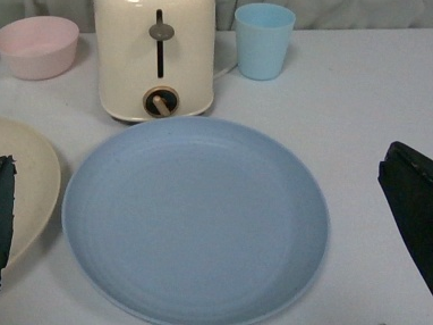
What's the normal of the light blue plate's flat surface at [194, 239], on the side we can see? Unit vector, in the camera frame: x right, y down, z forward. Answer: (0.06, -0.72, -0.70)
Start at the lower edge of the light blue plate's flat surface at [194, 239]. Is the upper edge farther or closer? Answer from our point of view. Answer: farther
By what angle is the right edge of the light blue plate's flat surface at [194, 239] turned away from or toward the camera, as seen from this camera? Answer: away from the camera by 2°
